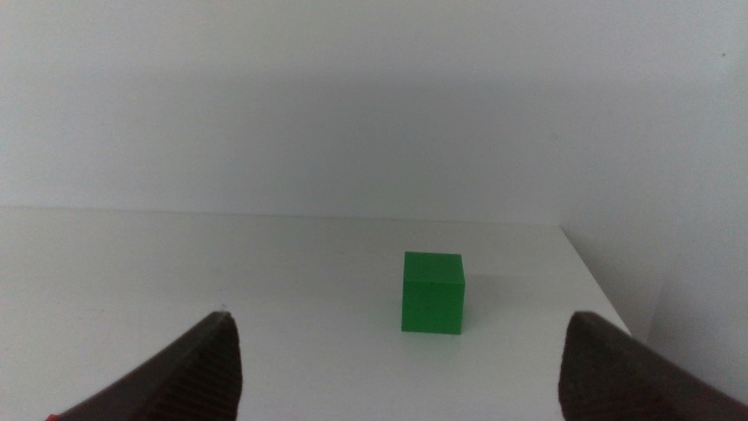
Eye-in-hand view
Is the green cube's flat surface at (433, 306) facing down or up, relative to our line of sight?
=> down
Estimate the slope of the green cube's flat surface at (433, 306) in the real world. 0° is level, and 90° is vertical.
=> 86°
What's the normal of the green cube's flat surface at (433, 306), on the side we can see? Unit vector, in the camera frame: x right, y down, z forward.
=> x=-0.10, y=0.34, z=-0.93
